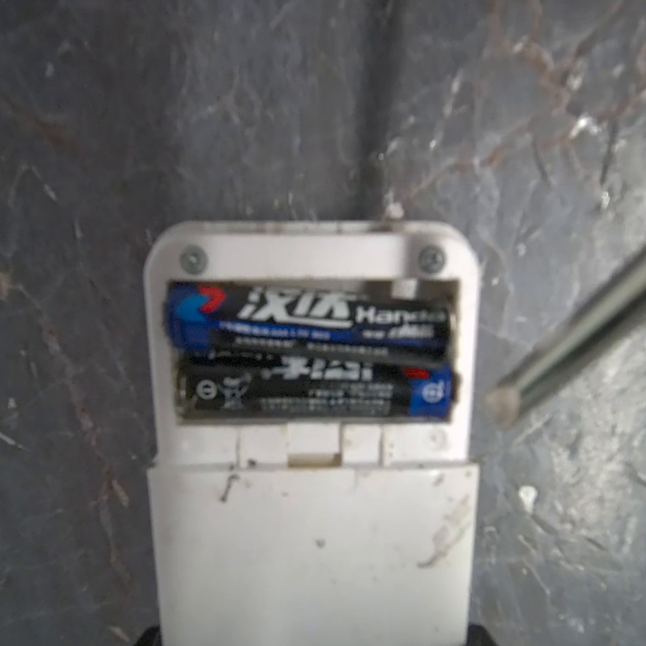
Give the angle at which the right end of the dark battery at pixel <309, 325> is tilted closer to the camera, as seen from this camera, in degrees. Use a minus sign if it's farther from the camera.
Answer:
0
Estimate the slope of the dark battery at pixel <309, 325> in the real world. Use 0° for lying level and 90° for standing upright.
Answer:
7°.
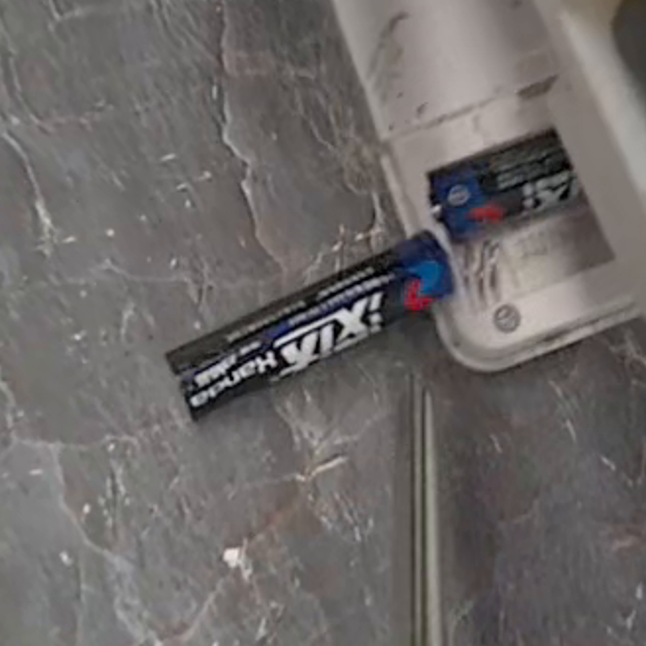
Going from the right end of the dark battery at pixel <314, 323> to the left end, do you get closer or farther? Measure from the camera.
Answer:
Closer.
